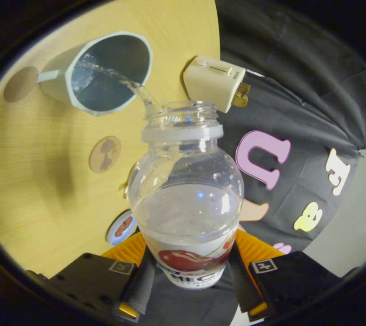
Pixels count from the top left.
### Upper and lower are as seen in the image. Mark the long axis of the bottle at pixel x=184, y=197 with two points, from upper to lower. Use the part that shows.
x=178, y=101 and x=195, y=289

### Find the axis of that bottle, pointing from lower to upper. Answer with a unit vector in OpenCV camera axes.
x=-0.06, y=-1.00, z=0.00

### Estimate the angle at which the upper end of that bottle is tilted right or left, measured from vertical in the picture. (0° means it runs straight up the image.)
Left by 5°

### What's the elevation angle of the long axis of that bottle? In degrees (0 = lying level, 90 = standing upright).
31°

